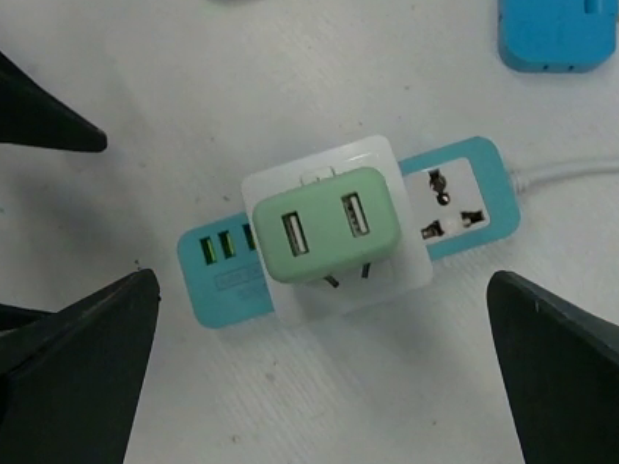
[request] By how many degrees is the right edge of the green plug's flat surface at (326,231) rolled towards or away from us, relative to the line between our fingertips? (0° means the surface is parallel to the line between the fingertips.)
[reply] 2° towards
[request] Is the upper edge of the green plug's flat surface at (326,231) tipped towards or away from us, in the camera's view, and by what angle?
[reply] 3° away
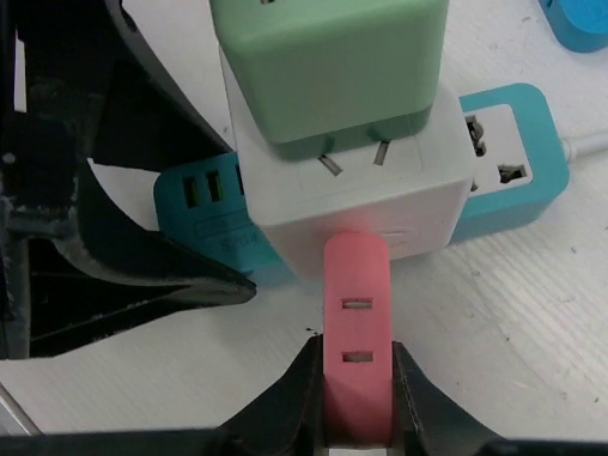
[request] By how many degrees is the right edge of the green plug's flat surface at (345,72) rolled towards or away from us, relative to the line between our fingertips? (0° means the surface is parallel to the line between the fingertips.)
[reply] 12° away
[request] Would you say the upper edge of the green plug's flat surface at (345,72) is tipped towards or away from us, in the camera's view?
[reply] towards
